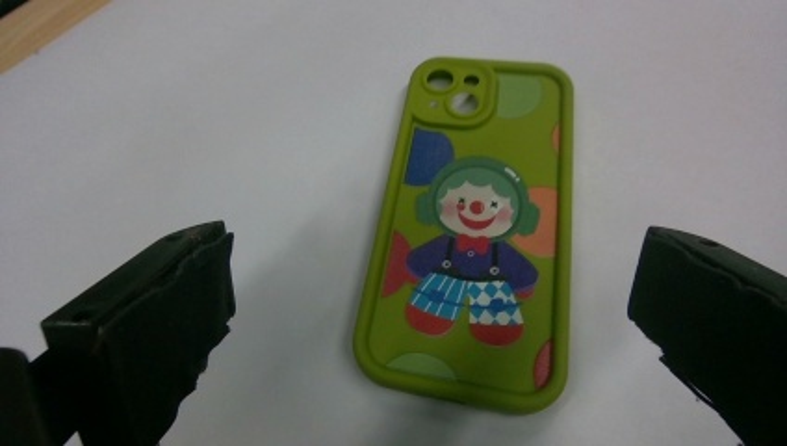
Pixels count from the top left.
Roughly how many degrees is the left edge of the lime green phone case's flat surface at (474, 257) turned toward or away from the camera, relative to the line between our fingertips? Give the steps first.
Normal (right, down, forward): (-0.11, -0.40, -0.91)
Line between the fingertips: (1.00, 0.00, 0.00)
Result: 6° away.

